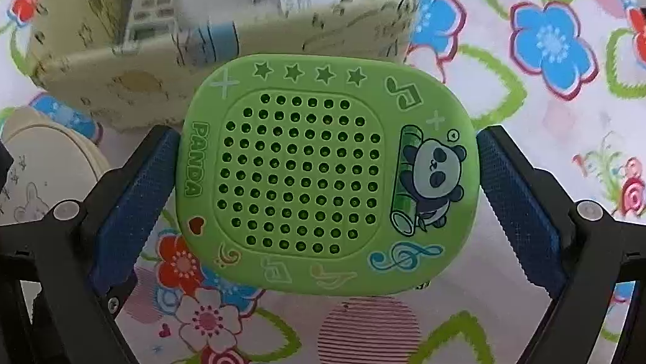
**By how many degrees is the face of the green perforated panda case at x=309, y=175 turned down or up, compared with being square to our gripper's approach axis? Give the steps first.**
Normal (right, down, forward): (-0.01, -0.01, -1.00)
Fingers: (0.01, -0.62, 0.78)
Result: 39 degrees up

